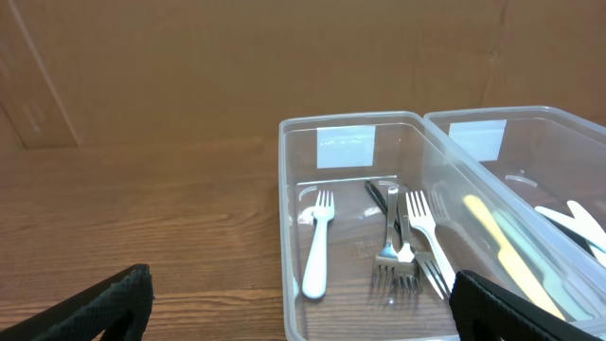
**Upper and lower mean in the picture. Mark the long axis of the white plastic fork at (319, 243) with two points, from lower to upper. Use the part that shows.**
(312, 298) and (326, 191)

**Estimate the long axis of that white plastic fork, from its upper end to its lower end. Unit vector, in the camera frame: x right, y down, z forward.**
(-0.14, 0.51, -0.85)

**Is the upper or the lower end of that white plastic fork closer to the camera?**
Lower.

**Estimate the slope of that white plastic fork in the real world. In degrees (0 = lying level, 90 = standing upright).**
0°.

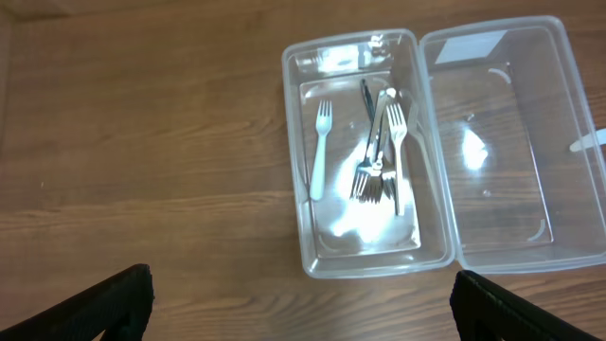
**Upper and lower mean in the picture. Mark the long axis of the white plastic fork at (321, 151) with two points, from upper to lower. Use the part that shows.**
(326, 100) and (315, 200)

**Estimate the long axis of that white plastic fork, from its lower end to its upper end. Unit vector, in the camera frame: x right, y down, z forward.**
(0.12, -0.98, 0.18)

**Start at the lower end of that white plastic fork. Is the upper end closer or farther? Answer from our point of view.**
Farther.

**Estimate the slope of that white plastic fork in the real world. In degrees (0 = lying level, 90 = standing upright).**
1°.

